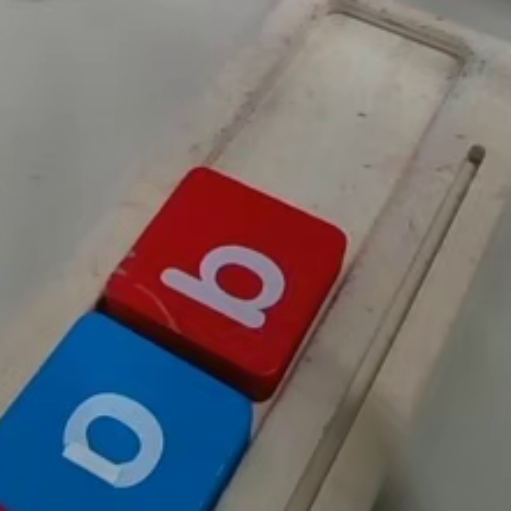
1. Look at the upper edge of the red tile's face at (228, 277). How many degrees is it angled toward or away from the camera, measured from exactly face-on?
34 degrees away
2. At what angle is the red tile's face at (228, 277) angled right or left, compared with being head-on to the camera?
5 degrees right
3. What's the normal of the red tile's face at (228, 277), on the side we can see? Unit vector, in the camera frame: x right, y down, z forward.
[0.10, -0.57, -0.81]
